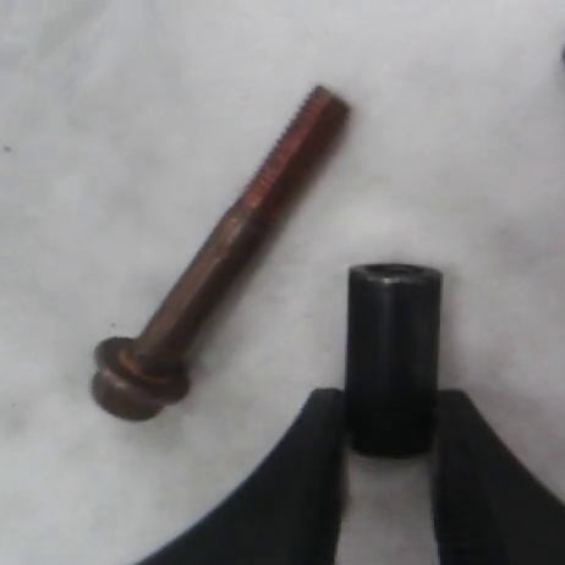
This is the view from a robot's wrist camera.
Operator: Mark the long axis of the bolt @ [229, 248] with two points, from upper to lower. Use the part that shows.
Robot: [334, 94] and [113, 414]
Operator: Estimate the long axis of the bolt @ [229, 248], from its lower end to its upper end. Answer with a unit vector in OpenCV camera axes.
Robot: x=0.55, y=-0.79, z=-0.26
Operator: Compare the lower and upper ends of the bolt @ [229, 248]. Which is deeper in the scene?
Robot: lower
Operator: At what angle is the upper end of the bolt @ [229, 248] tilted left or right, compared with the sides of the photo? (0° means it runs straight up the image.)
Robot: right by 35°
